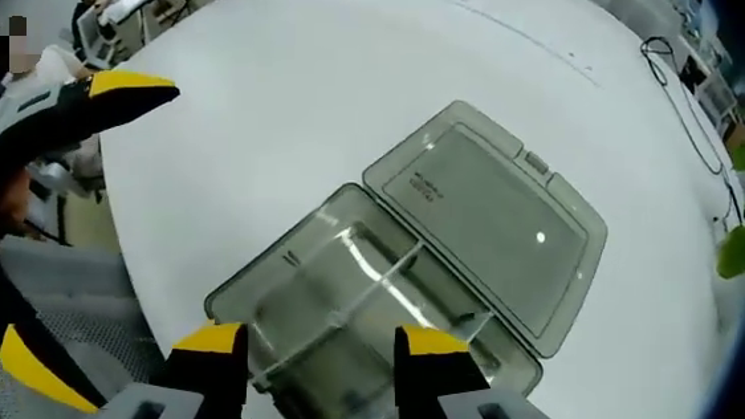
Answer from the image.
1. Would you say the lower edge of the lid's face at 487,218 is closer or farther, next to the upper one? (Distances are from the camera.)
closer
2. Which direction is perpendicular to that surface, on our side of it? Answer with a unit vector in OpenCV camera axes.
(0.02, -0.46, -0.89)
